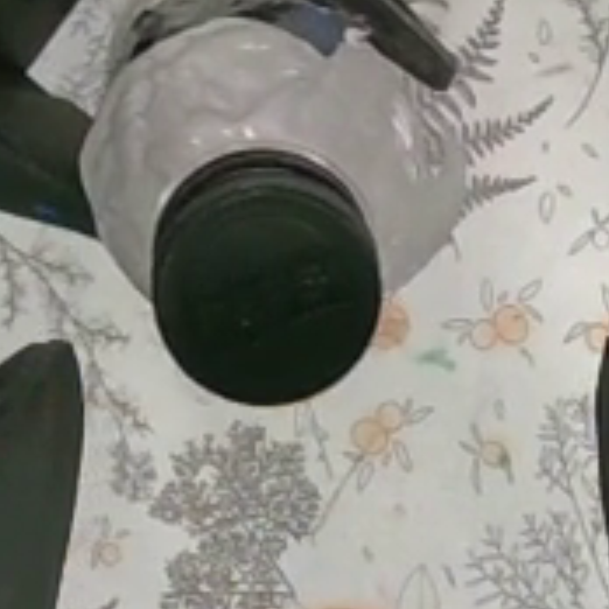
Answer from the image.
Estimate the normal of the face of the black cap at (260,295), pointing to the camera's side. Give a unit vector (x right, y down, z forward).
x=0.10, y=0.18, z=-0.98
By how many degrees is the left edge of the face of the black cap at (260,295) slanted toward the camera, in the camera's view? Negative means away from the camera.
4
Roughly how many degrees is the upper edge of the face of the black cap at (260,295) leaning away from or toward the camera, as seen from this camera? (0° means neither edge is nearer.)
10° toward
